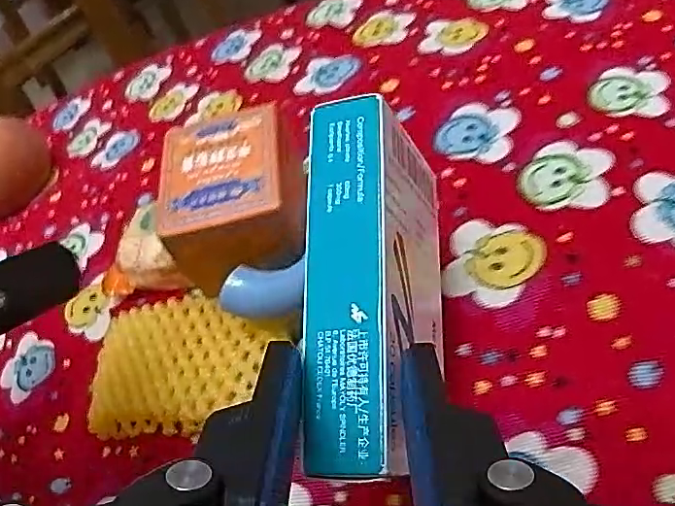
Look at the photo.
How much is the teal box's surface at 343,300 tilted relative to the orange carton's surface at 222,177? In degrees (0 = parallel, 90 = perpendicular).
11°
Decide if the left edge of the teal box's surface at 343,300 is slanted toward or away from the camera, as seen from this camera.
Away
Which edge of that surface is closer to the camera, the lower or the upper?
Lower
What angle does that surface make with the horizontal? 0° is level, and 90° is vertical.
20°
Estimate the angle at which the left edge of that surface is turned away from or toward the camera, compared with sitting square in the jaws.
Away by 18°
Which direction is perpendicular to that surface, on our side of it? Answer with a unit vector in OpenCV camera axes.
x=-0.34, y=-0.31, z=-0.89
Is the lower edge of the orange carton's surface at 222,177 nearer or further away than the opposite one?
Nearer
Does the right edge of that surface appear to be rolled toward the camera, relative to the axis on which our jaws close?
Yes
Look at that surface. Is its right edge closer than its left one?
Yes
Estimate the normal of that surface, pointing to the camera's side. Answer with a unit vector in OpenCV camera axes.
x=-0.24, y=-0.48, z=-0.84
